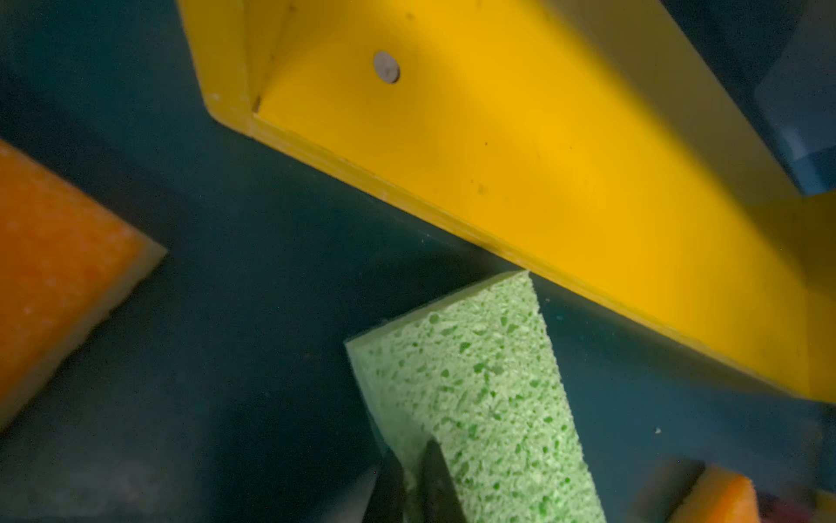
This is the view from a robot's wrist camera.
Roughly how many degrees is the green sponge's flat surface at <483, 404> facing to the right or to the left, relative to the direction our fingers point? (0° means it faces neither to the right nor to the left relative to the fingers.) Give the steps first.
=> Normal (right, down, forward): x=0.38, y=-0.19, z=-0.90
Fingers: x=-0.03, y=-0.36, z=0.93
Result: 24° to the right
